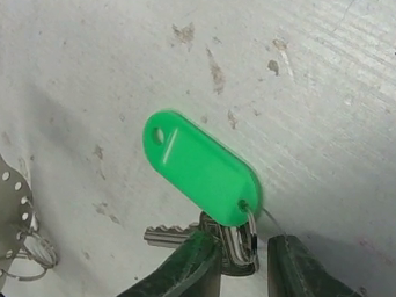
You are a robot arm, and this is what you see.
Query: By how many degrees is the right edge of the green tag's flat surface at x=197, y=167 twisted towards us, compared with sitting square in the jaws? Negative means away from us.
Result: 37
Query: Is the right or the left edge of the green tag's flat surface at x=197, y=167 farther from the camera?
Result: The left edge
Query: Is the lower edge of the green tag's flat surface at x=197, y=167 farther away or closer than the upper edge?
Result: Farther away
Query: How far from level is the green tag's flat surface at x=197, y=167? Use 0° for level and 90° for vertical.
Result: 8°
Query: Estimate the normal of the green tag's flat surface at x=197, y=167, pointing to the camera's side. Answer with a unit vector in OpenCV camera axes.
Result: x=-0.67, y=0.14, z=-0.73
